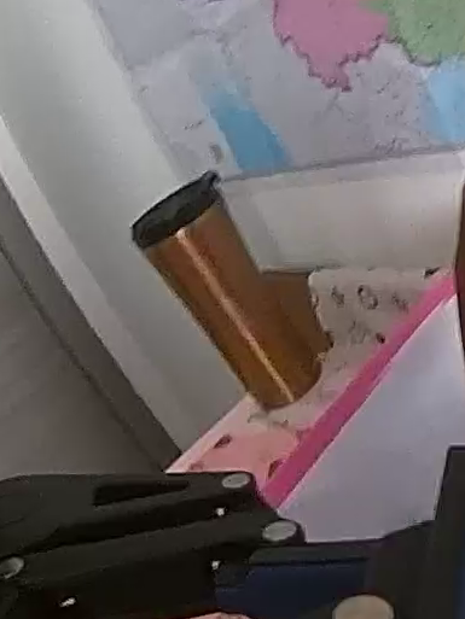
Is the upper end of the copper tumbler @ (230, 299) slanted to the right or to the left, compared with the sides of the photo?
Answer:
left
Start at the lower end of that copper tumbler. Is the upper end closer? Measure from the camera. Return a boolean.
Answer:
true
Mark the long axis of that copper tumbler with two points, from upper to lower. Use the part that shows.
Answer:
(163, 199) and (301, 397)
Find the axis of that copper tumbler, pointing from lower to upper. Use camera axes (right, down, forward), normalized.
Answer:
x=-0.55, y=-0.75, z=-0.37
